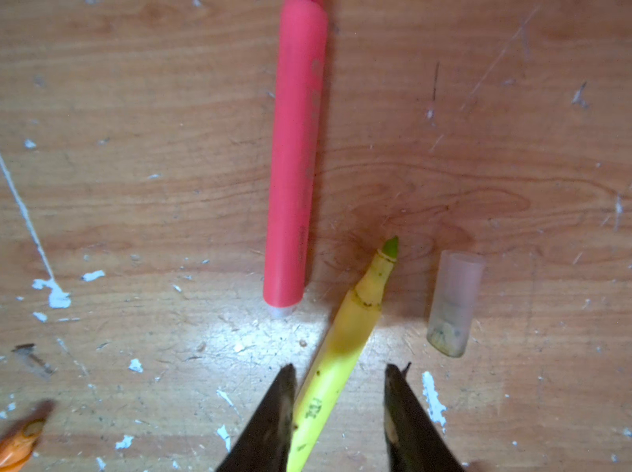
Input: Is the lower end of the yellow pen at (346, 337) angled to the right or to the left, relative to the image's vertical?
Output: Left.
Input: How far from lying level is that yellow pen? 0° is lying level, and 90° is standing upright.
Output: 8 degrees.
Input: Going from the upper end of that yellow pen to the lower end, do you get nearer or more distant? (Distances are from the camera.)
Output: More distant.
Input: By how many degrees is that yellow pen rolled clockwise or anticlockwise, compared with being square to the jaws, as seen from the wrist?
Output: Clockwise by 27 degrees.
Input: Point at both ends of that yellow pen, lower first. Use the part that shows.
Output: (283, 469) and (395, 236)
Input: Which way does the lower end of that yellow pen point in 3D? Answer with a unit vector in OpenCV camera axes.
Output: x=-0.42, y=0.89, z=0.15
